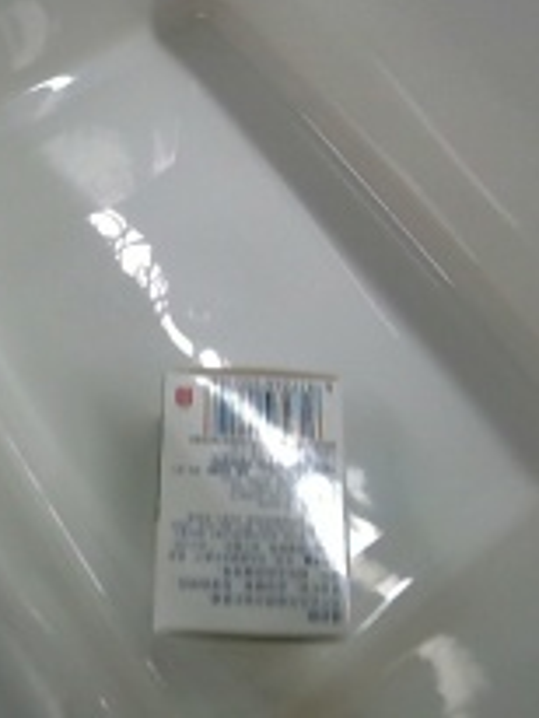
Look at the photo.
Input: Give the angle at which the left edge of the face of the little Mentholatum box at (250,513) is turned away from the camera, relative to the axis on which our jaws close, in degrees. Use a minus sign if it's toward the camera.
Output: -1
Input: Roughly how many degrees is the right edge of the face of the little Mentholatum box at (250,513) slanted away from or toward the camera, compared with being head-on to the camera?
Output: 6 degrees away from the camera
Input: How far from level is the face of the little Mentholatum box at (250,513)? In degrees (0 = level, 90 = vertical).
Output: 0 degrees
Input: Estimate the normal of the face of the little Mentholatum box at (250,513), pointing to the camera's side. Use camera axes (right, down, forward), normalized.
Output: x=0.13, y=-0.31, z=-0.94
